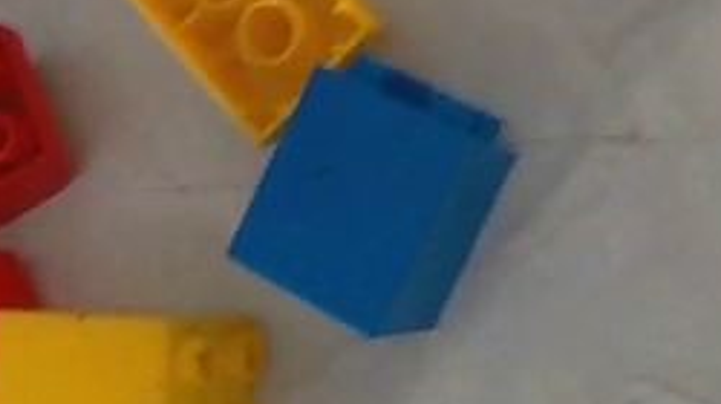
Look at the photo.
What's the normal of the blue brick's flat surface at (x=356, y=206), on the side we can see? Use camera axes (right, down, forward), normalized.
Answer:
(-0.38, -0.05, -0.92)
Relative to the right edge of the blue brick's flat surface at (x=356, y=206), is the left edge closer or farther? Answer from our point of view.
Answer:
Farther.
